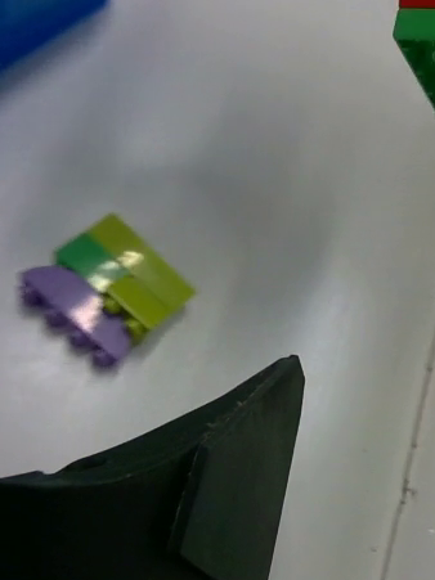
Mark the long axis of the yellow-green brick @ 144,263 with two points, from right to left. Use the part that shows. 186,302 and 99,222
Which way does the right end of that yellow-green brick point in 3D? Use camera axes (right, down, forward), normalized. [0.71, 0.70, -0.05]
